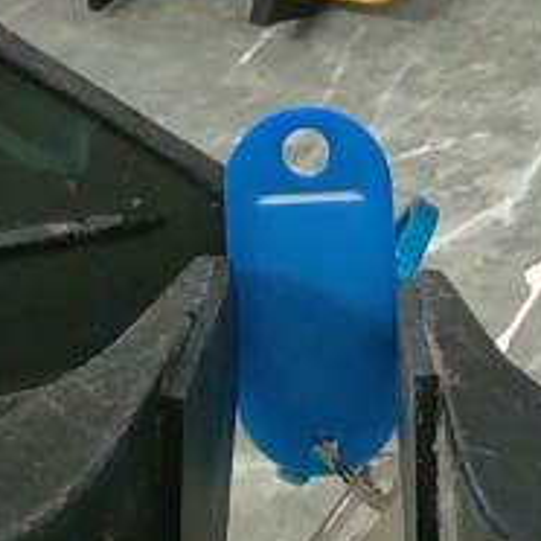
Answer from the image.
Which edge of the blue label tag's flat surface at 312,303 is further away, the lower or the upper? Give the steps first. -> Normal (right, down, forward): [-0.14, 0.20, -0.97]
Result: lower
